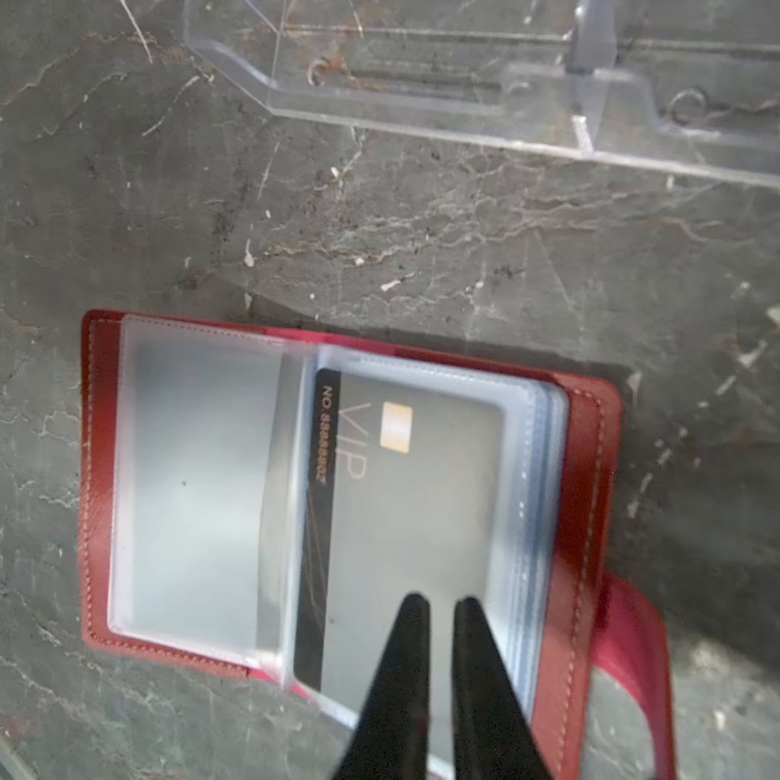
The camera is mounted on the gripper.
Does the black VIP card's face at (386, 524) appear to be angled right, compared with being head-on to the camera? No.
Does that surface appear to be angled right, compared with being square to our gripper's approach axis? No.
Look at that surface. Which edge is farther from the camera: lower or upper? Lower.
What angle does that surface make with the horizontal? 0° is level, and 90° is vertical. 1 deg.
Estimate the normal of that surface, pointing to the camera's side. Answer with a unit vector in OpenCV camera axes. (-0.50, 0.12, -0.86)
